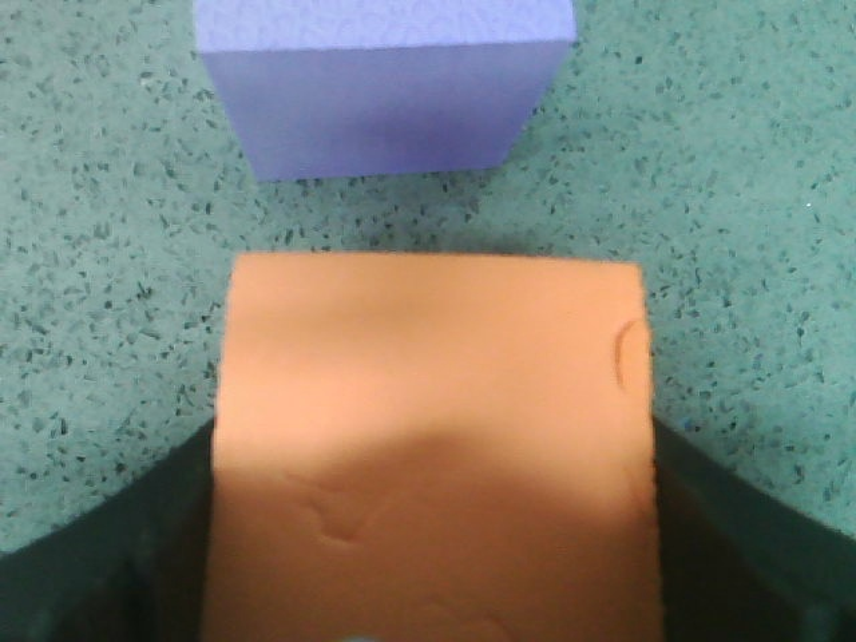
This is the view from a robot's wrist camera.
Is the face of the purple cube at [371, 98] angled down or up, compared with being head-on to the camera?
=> down
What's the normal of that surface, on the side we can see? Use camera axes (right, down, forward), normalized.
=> (0.09, 0.99, -0.12)
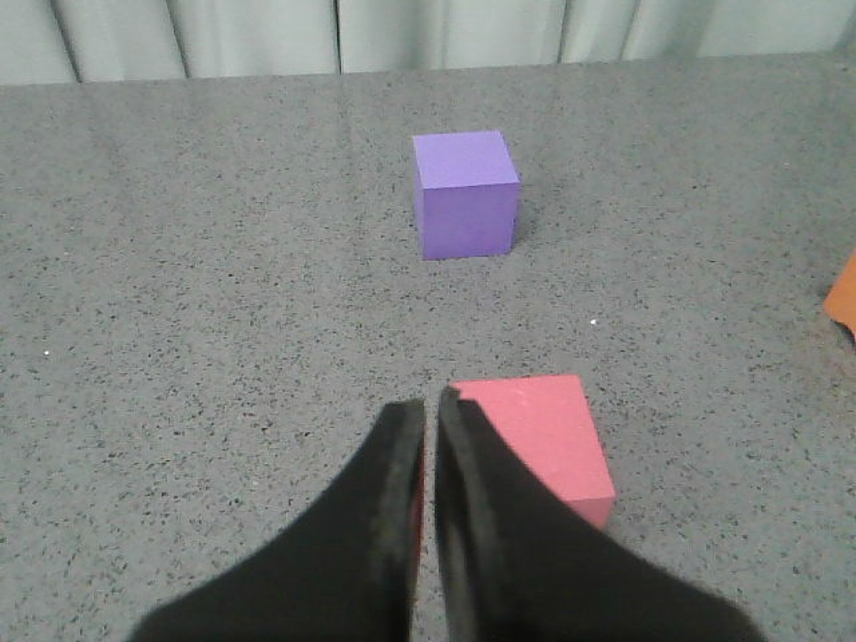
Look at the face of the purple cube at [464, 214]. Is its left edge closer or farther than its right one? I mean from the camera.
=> closer
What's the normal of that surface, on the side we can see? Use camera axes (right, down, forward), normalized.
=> (0.11, 0.73, -0.67)
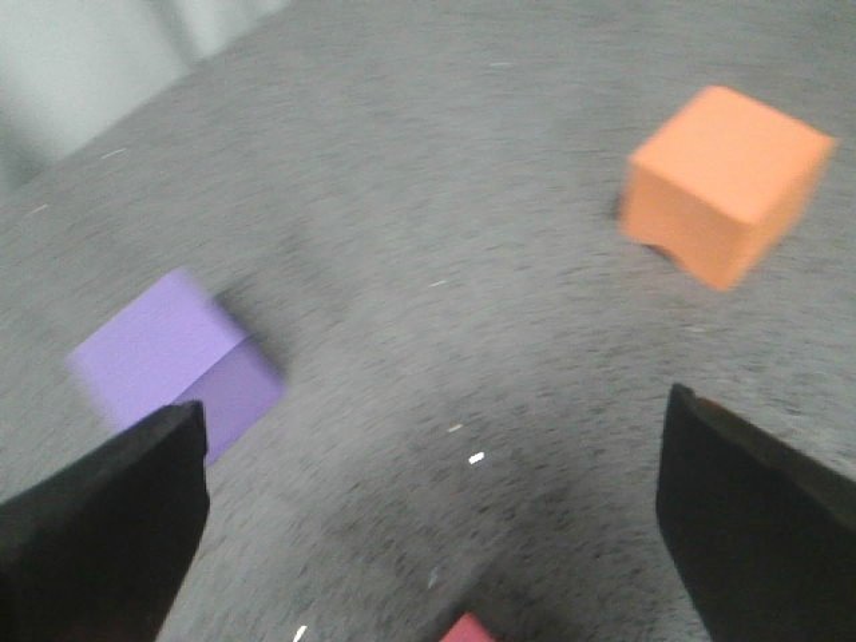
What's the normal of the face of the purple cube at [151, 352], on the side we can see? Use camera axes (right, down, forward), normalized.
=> (-0.20, -0.47, -0.86)
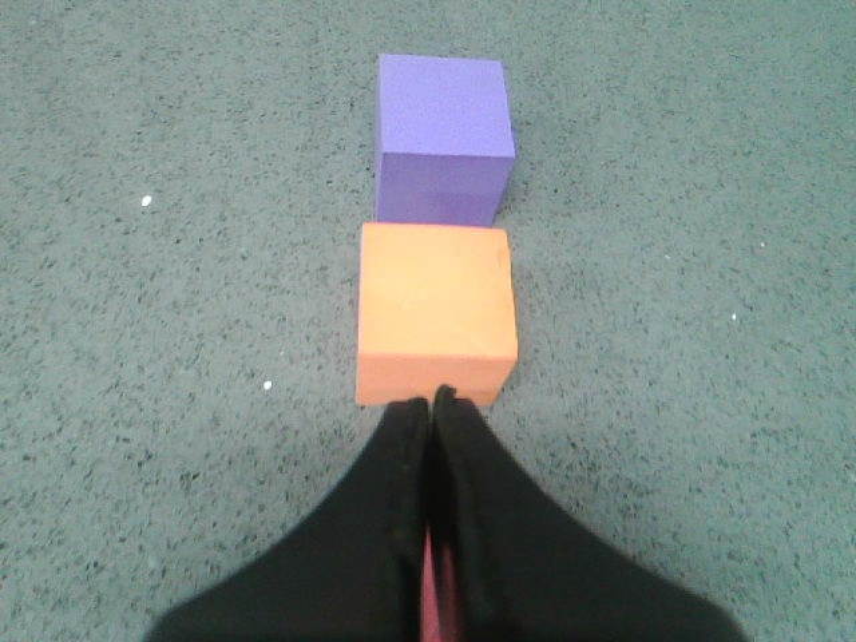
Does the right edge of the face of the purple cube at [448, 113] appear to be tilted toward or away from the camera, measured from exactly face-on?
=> away
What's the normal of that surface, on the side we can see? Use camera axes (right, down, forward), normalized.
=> (0.10, -0.43, -0.90)
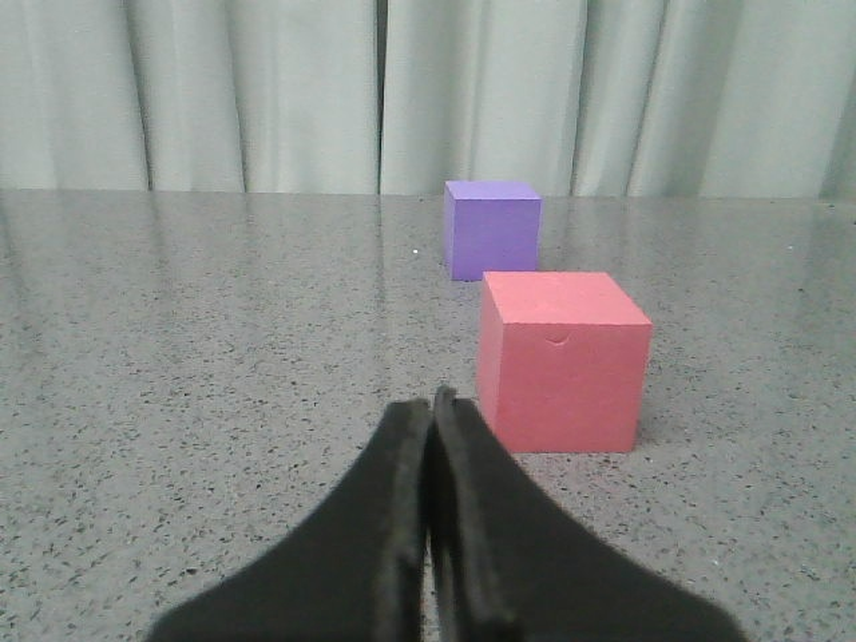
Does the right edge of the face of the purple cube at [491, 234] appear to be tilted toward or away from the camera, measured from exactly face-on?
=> away
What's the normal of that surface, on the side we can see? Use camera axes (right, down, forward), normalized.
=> (0.08, 0.41, -0.91)
